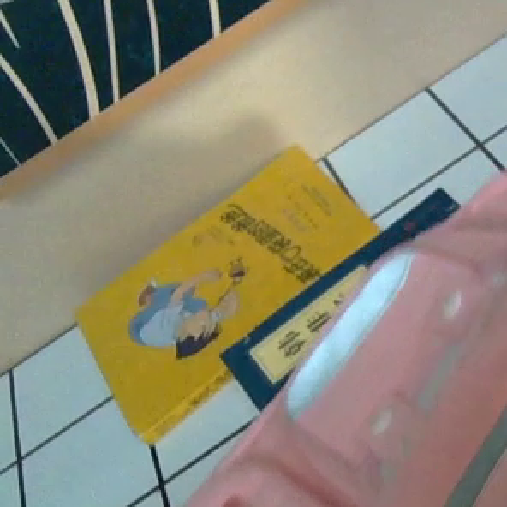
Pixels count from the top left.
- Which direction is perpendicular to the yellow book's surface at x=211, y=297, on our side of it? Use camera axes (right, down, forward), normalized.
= (-0.54, -0.58, -0.61)
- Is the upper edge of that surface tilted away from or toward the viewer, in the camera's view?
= Away
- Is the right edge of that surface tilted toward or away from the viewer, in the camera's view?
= Toward
